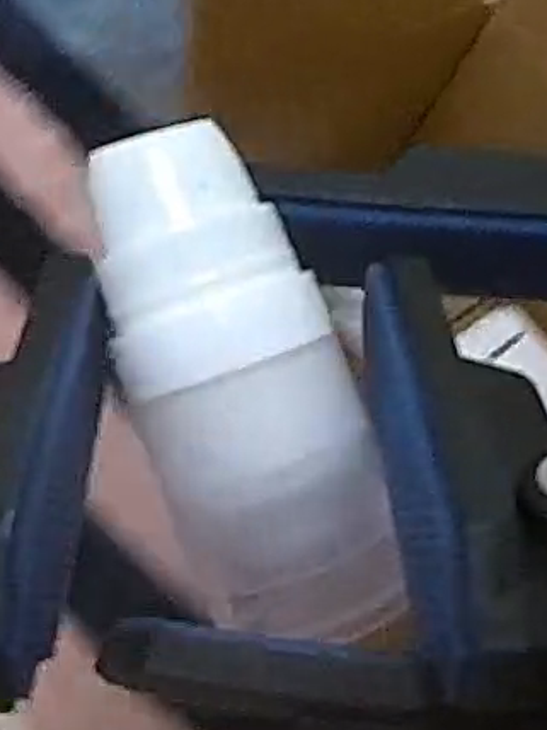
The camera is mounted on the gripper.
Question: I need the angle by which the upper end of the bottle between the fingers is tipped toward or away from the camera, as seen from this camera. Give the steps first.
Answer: Ends: upper (142, 131); lower (344, 643)
Axis, lower to upper (right, down, forward): x=-0.37, y=-0.93, z=0.04
Result: Away by 2 degrees.

